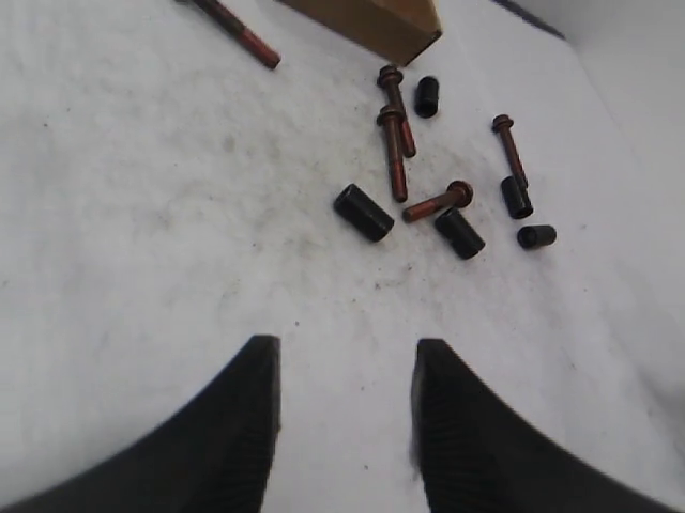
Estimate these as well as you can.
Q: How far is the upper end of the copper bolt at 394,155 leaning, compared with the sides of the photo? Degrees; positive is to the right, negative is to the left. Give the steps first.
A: Ends: upper 388,105; lower 401,202
Result: -8
